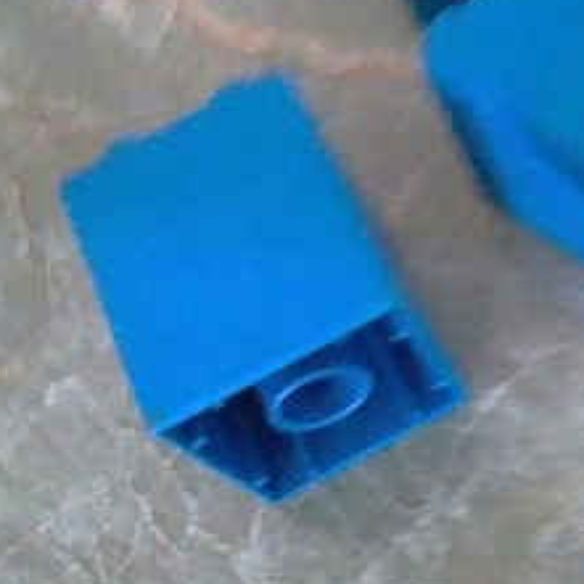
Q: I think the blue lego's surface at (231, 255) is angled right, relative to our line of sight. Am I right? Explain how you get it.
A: Normal (right, down, forward): [-0.40, -0.45, -0.80]
Result: No.
